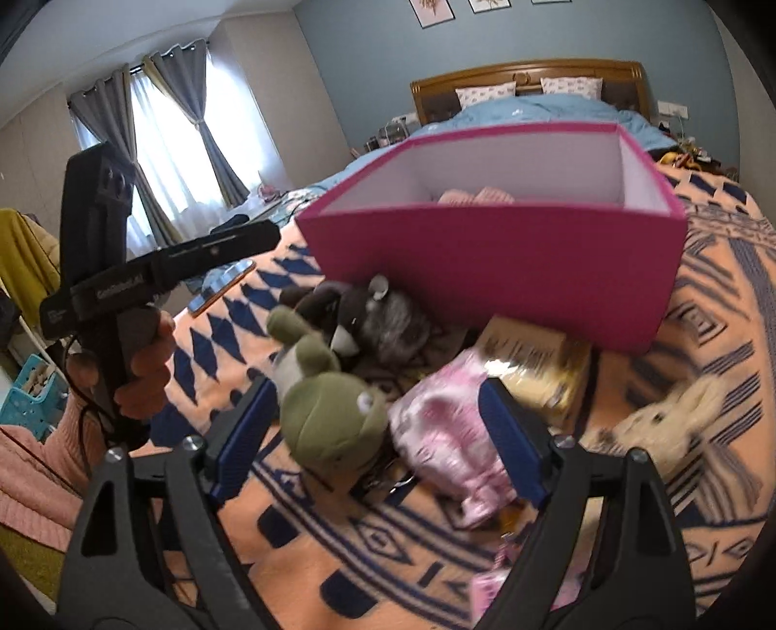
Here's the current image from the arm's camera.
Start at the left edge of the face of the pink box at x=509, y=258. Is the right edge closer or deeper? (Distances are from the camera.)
closer
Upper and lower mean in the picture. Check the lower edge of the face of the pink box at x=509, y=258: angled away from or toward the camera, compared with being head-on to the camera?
away from the camera
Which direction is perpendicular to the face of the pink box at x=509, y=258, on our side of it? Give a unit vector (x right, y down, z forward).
(-0.50, 0.69, -0.53)
